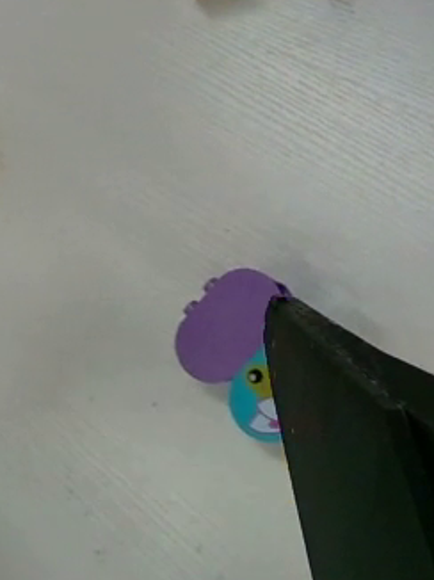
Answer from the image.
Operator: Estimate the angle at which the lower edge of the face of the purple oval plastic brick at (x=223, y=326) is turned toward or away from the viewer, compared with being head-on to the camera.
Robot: toward by 1°
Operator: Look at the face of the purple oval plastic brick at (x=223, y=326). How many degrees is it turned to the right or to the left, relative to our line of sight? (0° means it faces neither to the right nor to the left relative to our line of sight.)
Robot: left by 17°
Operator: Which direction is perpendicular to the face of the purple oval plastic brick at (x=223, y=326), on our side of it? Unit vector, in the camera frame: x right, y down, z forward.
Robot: x=-0.31, y=-0.07, z=-0.95
